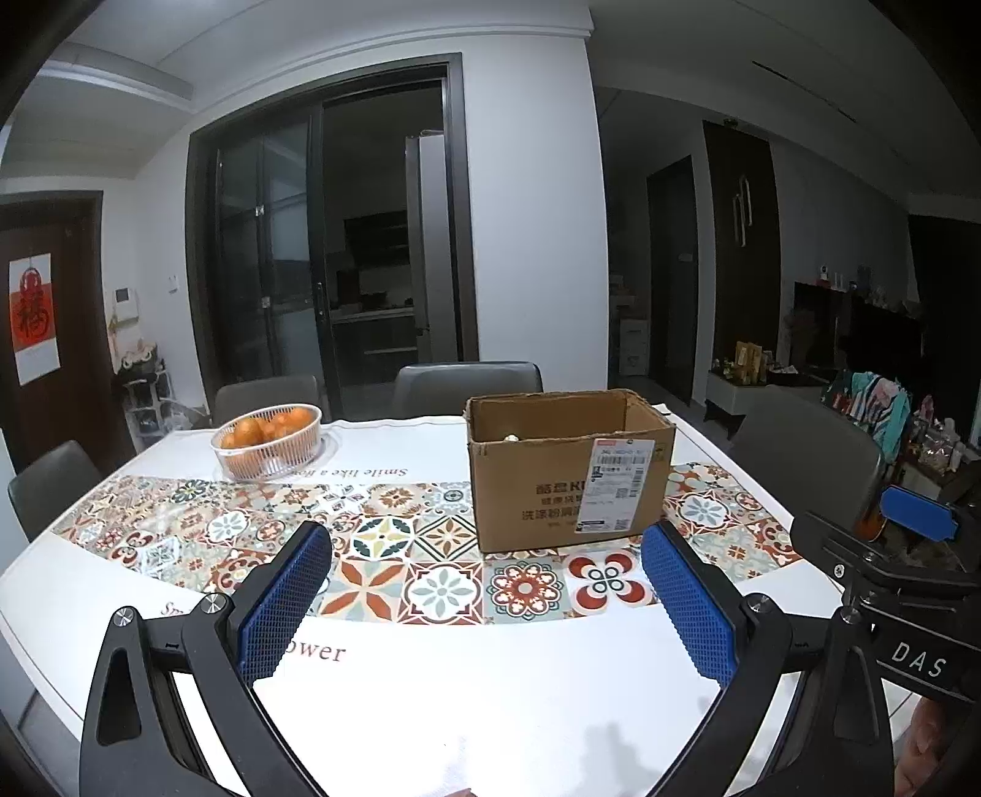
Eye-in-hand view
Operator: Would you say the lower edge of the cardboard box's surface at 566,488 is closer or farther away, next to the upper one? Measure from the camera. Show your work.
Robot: Normal (right, down, forward): [0.06, 0.33, -0.94]
Result: farther away
